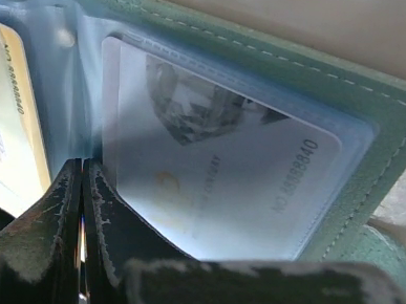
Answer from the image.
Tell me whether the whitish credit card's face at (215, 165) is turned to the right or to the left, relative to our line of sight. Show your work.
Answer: Normal (right, down, forward): [-0.44, 0.62, -0.65]
Result: Left
